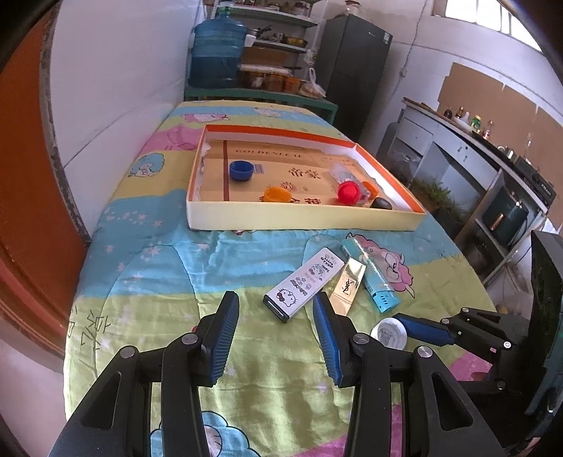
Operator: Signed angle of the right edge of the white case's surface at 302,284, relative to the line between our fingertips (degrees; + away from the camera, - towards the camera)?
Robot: 10
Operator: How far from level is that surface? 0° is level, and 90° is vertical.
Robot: 1°
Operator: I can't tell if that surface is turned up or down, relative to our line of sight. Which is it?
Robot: up
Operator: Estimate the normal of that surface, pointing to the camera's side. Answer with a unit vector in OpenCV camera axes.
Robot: (0.20, -0.71, -0.67)
